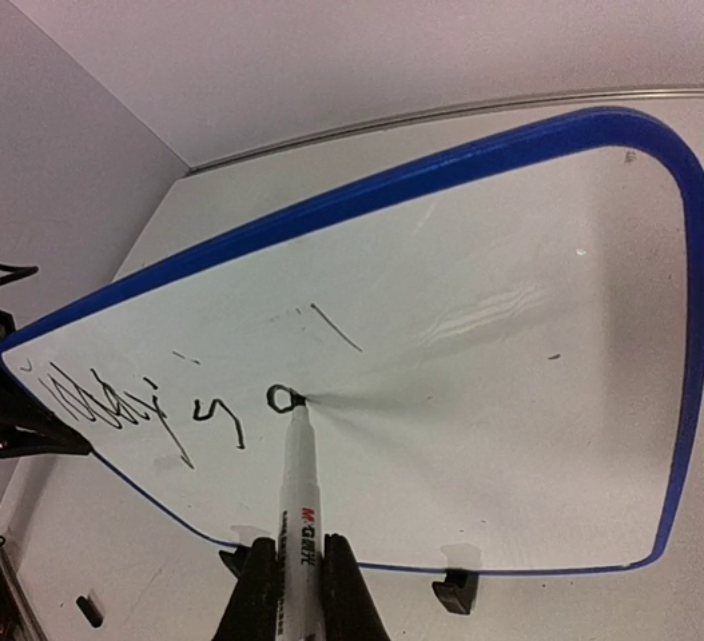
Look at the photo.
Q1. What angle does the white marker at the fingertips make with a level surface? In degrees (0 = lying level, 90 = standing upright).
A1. 24°

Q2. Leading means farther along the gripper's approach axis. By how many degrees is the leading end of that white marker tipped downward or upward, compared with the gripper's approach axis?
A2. 4° downward

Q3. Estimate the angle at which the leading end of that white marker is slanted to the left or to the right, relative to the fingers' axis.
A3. 1° to the right

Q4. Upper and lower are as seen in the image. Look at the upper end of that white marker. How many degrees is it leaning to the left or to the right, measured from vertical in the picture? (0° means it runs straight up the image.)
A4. 1° to the right

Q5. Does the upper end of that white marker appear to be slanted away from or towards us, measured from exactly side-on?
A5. Away from us

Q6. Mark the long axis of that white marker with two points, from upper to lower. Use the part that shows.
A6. 302,397 and 297,640

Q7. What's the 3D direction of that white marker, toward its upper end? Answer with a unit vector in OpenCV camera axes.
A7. (-0.09, -0.38, 0.92)

